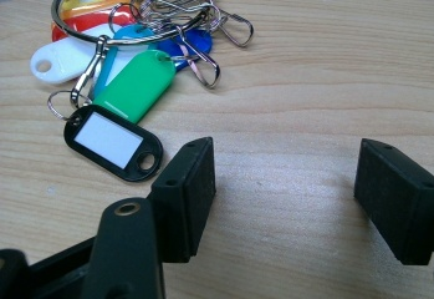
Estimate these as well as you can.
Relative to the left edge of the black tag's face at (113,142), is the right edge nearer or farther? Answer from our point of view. nearer
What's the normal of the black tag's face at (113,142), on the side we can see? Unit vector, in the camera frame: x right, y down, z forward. x=-0.23, y=-0.28, z=-0.93
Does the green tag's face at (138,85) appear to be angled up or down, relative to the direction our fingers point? up
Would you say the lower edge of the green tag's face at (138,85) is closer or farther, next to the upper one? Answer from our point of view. closer
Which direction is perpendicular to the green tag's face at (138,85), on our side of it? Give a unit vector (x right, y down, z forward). x=0.01, y=-0.24, z=-0.97
